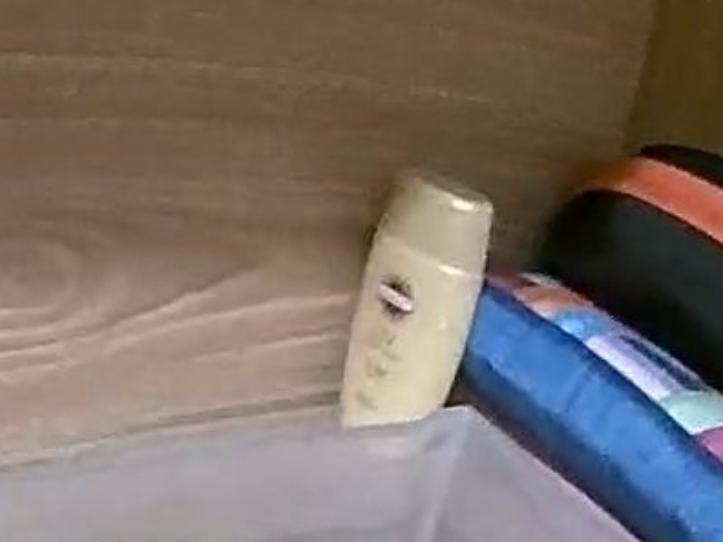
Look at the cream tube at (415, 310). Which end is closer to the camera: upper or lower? the upper end
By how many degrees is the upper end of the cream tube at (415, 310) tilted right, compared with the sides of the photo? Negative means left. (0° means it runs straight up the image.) 14
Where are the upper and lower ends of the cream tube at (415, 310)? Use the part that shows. (443, 183) and (382, 436)
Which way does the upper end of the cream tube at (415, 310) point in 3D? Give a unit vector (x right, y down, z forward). (0.22, -0.93, -0.29)
